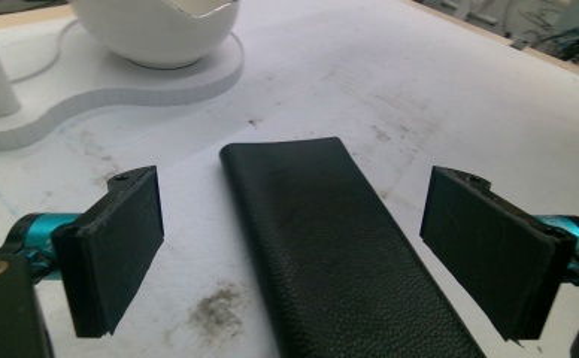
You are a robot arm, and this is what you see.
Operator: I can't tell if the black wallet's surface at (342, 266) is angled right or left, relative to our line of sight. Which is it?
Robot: right
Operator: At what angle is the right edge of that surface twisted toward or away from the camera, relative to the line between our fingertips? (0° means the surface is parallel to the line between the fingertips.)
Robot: 9 degrees away from the camera
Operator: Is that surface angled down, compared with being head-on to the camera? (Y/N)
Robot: N
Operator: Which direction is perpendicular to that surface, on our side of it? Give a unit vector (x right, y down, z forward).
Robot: x=0.21, y=-0.67, z=-0.71
